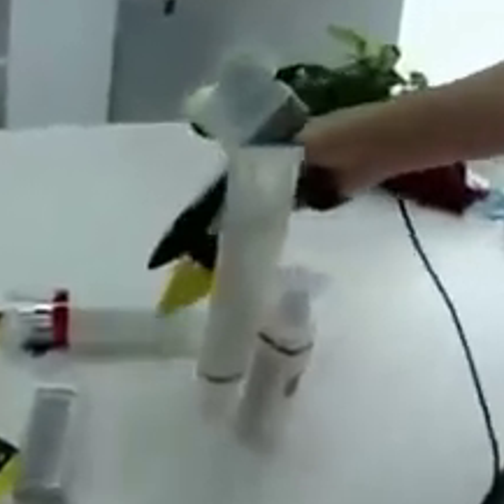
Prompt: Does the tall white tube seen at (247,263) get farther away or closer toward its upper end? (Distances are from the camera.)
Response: closer

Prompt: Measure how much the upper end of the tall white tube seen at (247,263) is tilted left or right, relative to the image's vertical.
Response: right by 12 degrees

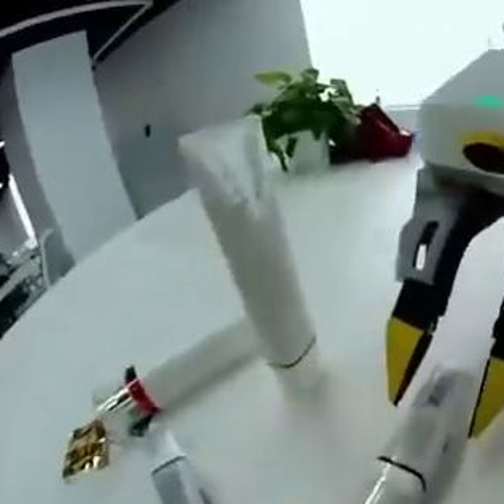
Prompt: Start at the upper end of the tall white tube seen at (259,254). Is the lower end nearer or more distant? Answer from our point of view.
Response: more distant

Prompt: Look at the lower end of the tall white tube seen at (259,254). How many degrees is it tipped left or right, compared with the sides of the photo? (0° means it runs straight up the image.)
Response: right by 18 degrees

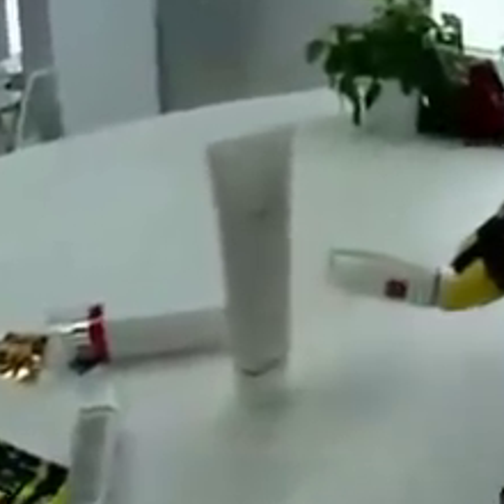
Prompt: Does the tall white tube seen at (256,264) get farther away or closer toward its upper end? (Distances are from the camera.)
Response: closer

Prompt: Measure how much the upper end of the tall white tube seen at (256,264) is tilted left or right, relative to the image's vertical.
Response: left by 4 degrees

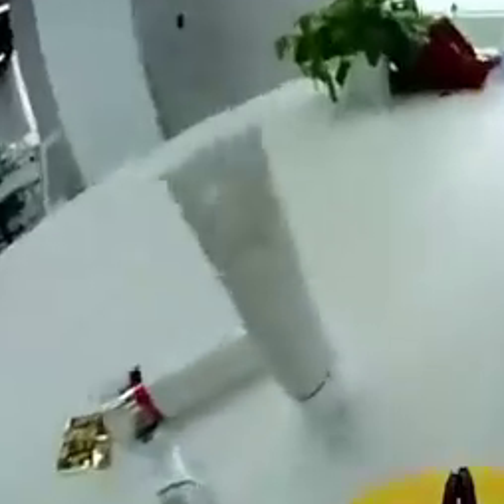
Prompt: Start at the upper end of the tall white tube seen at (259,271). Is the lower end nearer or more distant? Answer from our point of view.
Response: more distant

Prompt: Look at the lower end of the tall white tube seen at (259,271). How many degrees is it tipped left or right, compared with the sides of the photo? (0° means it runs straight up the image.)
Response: right by 24 degrees

